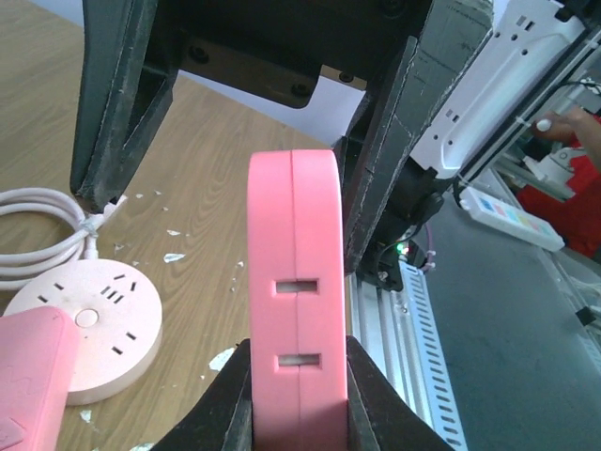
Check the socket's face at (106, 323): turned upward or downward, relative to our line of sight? up
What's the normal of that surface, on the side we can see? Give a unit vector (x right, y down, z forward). (0.30, -0.63, -0.72)
